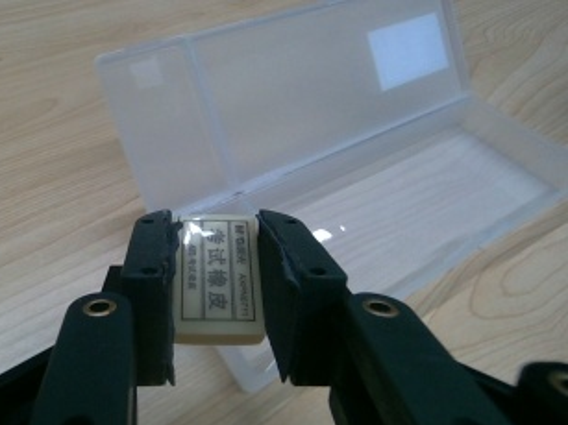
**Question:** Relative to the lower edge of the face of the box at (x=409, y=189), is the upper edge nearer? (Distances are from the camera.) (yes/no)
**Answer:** No

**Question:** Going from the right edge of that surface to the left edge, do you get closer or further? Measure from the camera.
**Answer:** Closer

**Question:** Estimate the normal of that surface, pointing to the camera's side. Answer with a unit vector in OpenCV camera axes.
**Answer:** (0.24, -0.62, -0.75)

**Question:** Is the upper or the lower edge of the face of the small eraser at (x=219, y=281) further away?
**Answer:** The upper edge

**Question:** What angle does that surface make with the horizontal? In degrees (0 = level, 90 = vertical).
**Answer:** 3°

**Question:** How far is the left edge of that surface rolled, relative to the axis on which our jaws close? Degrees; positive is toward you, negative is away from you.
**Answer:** 0

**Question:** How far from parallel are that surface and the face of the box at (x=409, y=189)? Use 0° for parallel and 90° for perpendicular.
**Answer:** 3°

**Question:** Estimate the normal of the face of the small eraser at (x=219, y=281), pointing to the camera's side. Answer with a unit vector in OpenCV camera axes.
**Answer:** (0.20, -0.61, -0.77)

